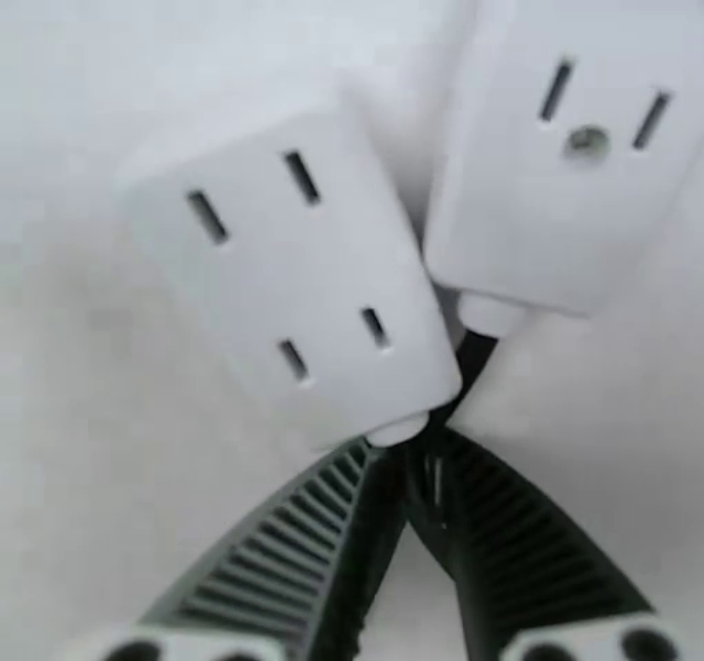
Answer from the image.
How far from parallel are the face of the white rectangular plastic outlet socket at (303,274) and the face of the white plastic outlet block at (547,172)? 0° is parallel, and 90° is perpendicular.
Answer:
11°.
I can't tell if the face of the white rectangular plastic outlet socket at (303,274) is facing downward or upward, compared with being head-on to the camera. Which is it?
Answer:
Downward.
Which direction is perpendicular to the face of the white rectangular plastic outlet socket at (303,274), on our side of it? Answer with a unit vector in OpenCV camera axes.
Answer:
(0.07, 0.57, -0.82)
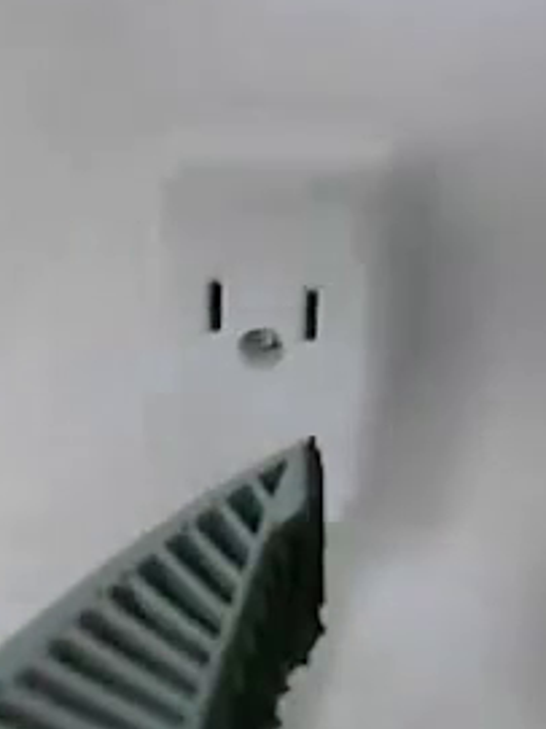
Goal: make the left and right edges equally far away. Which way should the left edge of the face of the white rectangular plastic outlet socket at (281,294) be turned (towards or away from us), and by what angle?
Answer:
Turn it towards us by 11°.
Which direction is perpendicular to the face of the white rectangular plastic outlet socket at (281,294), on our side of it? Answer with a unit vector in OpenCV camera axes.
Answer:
(-0.18, 0.39, -0.90)
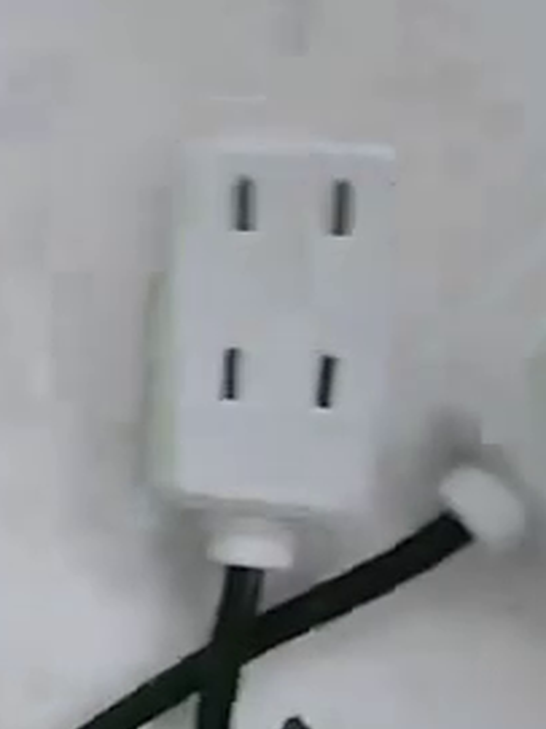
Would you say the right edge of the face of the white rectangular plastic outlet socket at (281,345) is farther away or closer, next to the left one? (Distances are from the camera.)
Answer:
Farther away.
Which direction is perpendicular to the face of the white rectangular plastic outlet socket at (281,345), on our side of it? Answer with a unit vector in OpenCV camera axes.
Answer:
(0.17, -0.07, -0.98)
